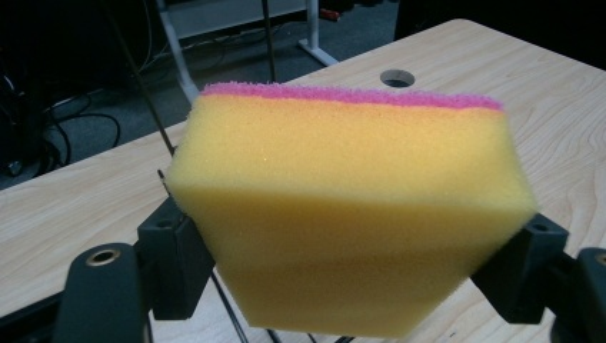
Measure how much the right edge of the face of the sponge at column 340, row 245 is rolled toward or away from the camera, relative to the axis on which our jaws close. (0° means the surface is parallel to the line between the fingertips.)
Toward the camera by 5 deg.

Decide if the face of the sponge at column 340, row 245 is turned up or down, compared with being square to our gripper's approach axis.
Down.

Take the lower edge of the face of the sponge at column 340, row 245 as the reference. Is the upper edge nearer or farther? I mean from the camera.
Nearer.

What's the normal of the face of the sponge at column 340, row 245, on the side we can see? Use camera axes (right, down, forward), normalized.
[-0.09, 0.76, -0.64]

